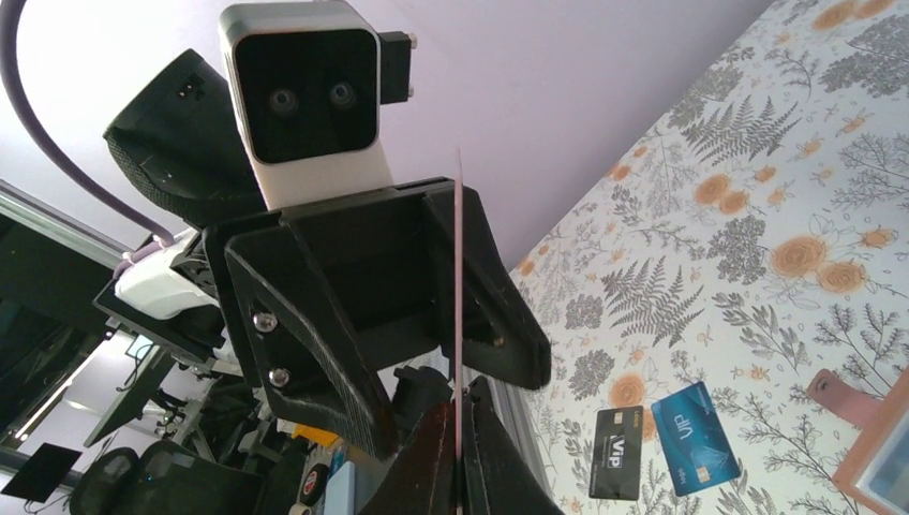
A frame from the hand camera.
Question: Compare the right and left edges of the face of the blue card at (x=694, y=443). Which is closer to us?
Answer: The right edge.

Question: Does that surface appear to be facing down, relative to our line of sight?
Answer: No.

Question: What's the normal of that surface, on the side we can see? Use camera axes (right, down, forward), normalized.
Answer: (-0.77, -0.53, -0.36)

